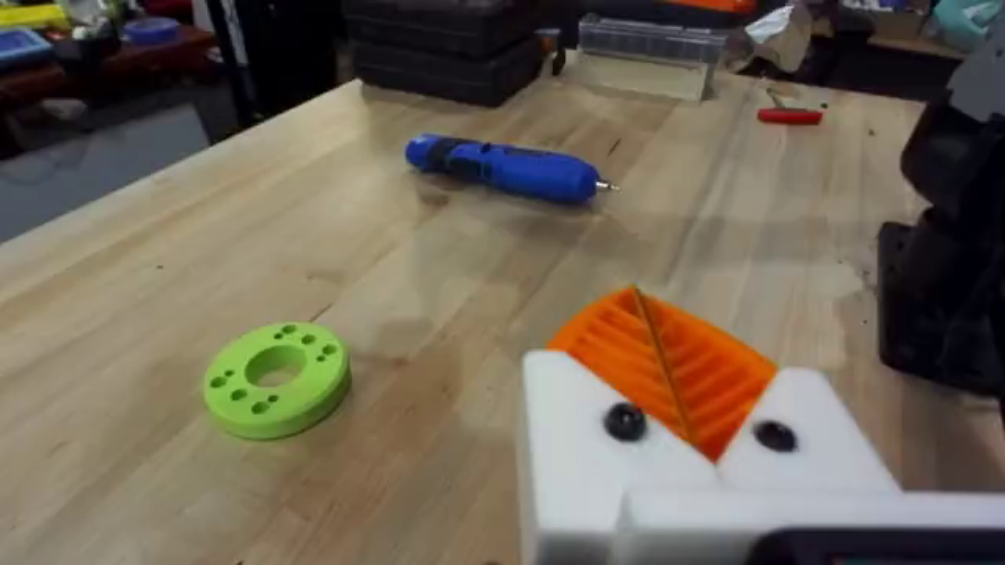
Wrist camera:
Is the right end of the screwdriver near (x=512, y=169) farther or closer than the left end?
closer
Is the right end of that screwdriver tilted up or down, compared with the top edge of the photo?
down
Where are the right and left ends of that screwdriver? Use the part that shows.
(x=618, y=192) and (x=406, y=146)
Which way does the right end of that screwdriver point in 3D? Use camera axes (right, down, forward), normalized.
(0.90, 0.27, -0.35)
